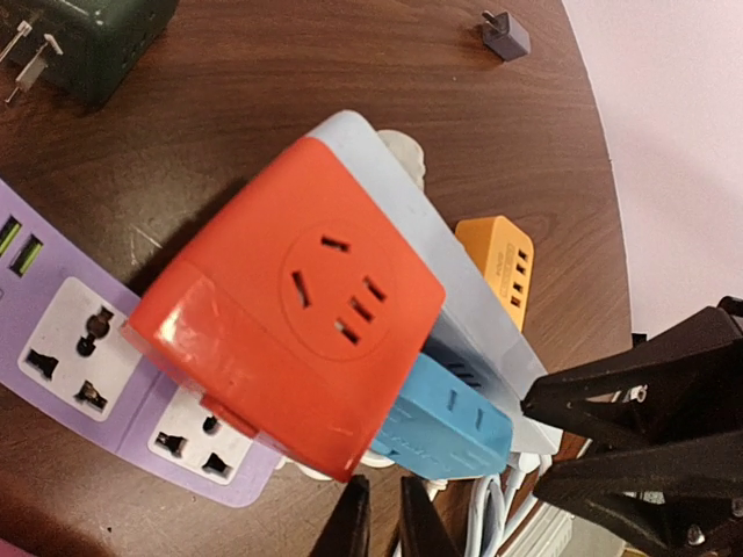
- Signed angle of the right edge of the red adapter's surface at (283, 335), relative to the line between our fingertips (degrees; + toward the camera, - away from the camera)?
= -40
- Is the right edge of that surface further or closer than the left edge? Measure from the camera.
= Further.
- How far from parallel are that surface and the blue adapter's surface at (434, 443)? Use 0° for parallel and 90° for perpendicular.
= 77°.
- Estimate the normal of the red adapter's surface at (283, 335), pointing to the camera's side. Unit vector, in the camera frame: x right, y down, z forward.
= (0.61, -0.16, -0.77)
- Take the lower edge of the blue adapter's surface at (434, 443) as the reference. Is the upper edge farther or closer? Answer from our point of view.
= Closer.
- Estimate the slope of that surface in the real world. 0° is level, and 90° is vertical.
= 72°.
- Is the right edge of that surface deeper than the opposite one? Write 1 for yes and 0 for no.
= 0
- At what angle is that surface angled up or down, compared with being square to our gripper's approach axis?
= 22° down.
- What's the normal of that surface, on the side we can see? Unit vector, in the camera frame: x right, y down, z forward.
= (-0.32, 0.67, -0.67)
